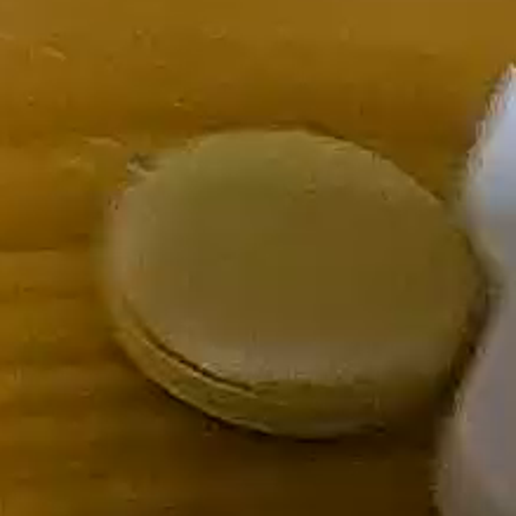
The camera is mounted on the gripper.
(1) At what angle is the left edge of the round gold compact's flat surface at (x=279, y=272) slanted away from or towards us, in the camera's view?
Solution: 8 deg towards
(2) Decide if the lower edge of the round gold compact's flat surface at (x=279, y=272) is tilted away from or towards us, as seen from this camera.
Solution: towards
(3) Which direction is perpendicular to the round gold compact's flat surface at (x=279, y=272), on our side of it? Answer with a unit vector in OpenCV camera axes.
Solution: x=0.09, y=-0.61, z=-0.79
